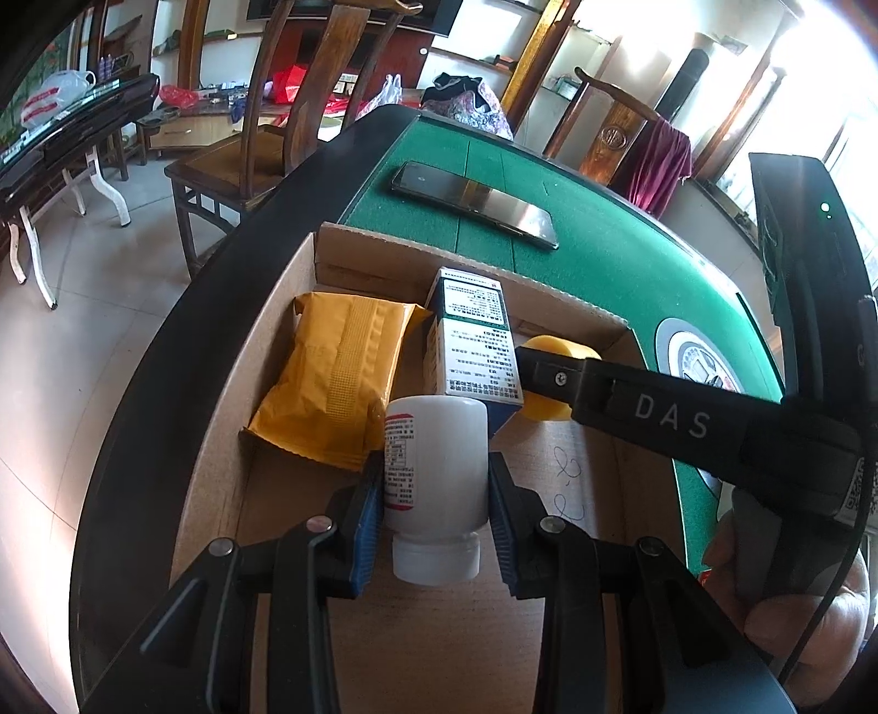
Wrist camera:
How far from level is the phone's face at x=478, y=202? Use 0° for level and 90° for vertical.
2°

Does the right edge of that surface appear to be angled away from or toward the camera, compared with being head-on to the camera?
Away

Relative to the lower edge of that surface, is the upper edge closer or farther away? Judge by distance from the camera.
Farther away

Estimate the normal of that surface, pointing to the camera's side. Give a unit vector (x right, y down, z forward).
(0.29, -0.54, -0.79)

